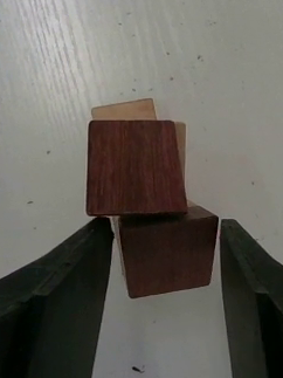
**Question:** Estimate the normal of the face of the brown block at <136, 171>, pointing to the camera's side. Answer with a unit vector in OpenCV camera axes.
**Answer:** [0.11, -0.34, -0.93]

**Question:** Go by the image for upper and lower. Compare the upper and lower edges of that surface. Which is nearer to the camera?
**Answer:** lower

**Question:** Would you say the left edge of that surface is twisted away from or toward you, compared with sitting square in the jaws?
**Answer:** toward

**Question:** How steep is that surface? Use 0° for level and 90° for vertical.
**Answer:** 25°

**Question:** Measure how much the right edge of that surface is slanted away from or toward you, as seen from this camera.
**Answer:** away by 6°

